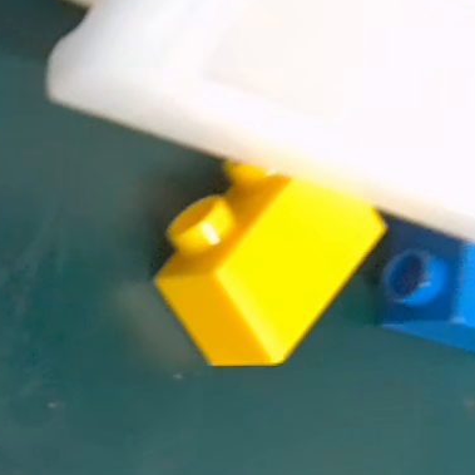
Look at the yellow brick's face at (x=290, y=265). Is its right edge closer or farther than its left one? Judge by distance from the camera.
Farther.
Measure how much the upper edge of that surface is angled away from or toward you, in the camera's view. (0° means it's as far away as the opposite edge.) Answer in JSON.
{"direction": "toward", "degrees": 2}
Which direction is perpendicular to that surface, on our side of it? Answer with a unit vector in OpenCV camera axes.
(0.64, -0.01, -0.77)
